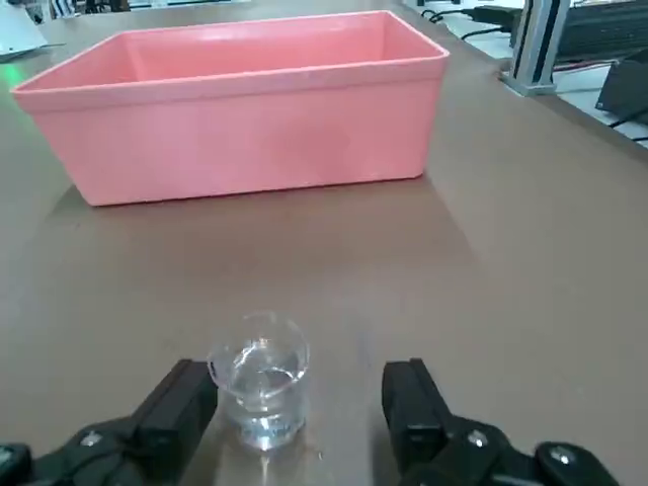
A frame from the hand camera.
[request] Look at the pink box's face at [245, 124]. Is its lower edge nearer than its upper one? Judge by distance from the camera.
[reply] no
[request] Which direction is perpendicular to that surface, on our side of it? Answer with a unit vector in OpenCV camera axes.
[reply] x=0.08, y=0.68, z=-0.73
